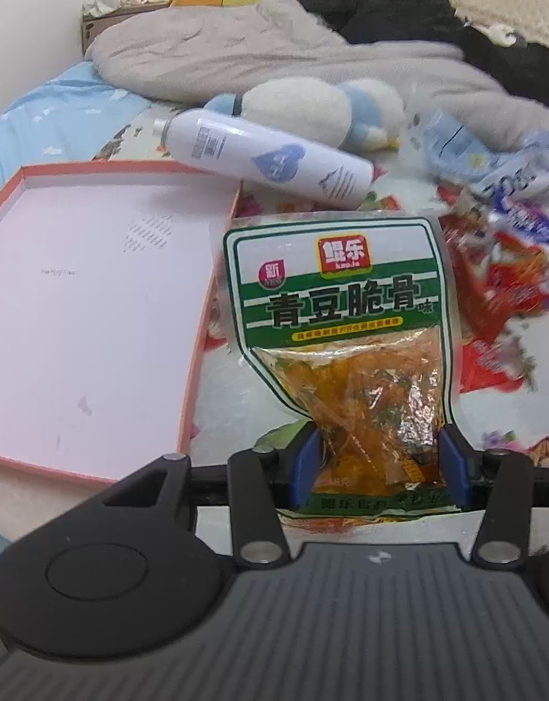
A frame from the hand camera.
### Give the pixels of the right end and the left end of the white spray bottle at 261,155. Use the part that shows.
367,192 and 154,126

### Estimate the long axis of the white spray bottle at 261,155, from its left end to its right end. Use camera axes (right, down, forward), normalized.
x=0.95, y=0.19, z=0.23

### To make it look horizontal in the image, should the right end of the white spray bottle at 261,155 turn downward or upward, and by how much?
turn it 17 deg upward

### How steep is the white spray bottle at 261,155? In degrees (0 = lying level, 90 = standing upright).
15 deg

